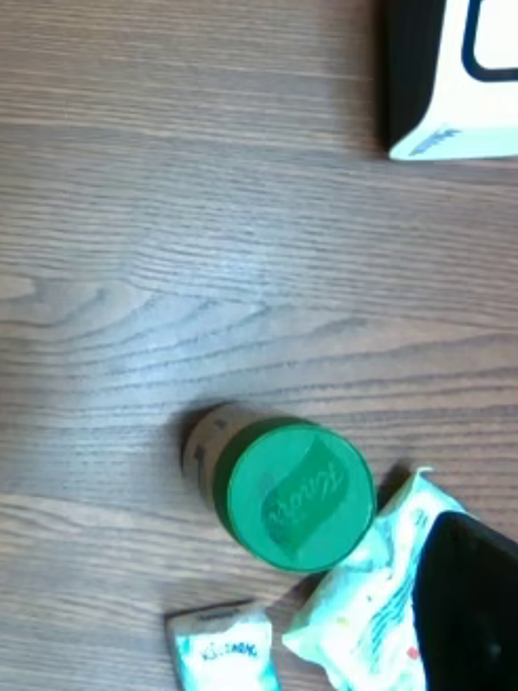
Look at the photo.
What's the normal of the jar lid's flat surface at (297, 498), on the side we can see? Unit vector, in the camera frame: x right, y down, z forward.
x=0.31, y=0.03, z=-0.95
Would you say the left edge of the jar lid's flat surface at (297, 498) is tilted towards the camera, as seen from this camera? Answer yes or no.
Yes.
